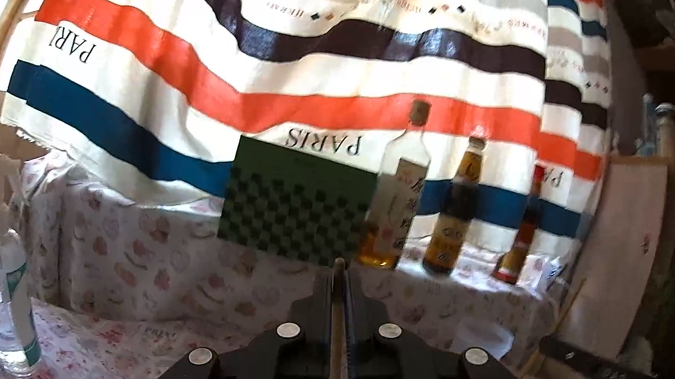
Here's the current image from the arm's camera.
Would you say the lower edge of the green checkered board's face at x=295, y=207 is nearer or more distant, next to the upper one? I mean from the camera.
more distant
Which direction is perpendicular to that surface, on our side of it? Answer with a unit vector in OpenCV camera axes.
(0.14, 0.13, -0.98)
